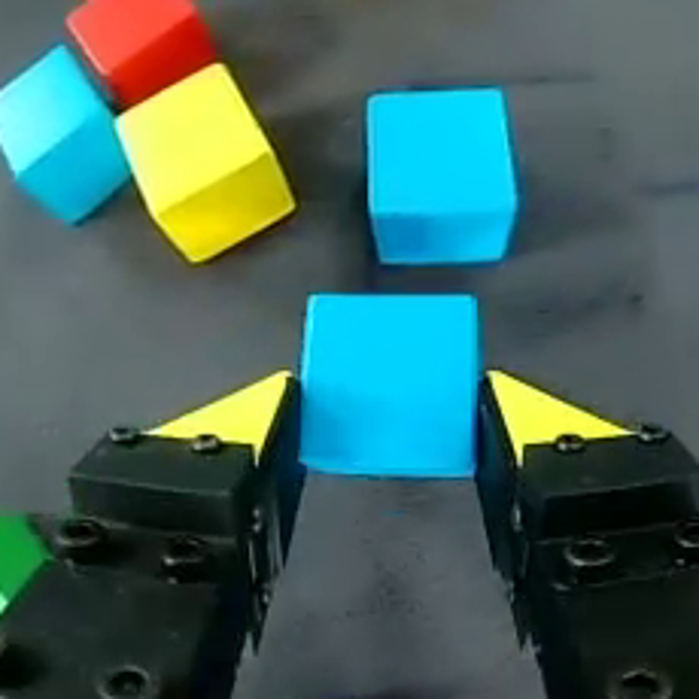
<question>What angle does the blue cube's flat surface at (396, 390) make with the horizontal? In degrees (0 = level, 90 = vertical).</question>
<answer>3°.</answer>
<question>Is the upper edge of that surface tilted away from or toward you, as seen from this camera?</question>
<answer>Away from me.</answer>
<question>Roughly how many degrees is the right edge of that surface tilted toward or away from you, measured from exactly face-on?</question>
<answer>Toward me by 3°.</answer>
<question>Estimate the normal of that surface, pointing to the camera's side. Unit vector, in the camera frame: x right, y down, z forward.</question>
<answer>[-0.11, -0.26, -0.96]</answer>
